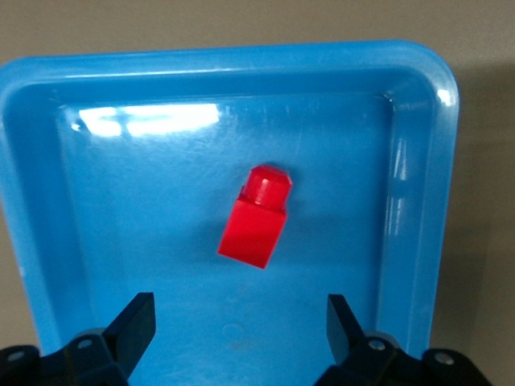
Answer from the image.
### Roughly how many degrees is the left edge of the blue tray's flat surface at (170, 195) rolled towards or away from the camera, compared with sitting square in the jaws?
Away from the camera by 2°.

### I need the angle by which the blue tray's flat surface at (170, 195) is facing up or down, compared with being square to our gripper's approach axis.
Down by 11°.

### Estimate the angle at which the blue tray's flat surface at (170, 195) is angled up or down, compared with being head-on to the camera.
Down by 16°.

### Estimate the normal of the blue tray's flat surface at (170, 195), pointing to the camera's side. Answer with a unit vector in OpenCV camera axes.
x=-0.04, y=0.26, z=-0.97

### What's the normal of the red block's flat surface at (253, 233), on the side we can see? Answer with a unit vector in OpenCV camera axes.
x=-0.06, y=0.27, z=-0.96

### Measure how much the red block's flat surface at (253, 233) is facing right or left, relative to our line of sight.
Left by 4°.

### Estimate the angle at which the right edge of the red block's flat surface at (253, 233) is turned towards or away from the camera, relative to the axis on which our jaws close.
Towards the camera by 3°.

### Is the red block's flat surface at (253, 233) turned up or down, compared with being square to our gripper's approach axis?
Down.

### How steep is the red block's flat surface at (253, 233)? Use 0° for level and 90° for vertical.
1°.

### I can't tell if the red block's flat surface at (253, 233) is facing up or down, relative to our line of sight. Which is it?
Down.

